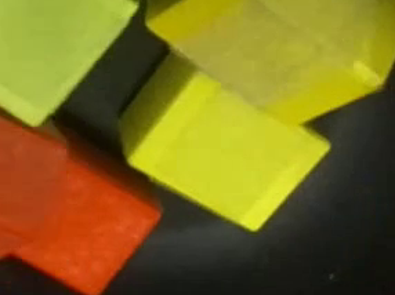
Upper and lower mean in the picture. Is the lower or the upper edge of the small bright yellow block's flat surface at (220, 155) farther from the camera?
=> Lower.
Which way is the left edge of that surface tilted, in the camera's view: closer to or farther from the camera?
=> Closer.
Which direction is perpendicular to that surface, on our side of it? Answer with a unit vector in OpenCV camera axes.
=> (0.18, 0.48, -0.86)
